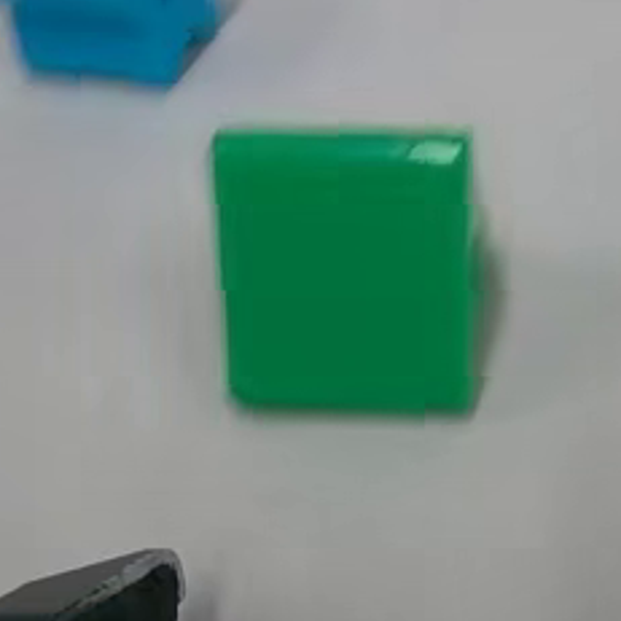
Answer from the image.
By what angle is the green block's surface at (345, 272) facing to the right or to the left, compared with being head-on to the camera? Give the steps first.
Normal (right, down, forward): (-0.15, 0.33, -0.93)
Result: left by 7 degrees

